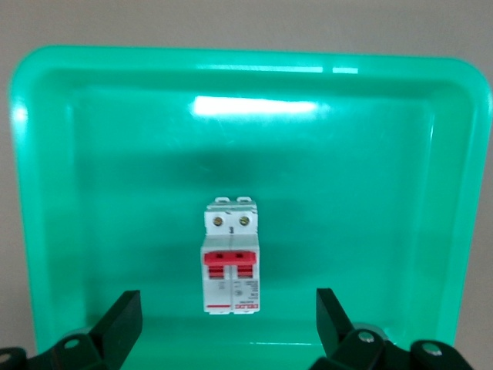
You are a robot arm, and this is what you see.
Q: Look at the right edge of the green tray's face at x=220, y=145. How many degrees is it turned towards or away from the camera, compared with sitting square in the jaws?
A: 0°
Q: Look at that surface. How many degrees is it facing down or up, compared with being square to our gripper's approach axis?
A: down by 4°
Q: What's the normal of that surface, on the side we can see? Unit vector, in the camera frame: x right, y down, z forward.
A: [0.00, 0.18, -0.98]
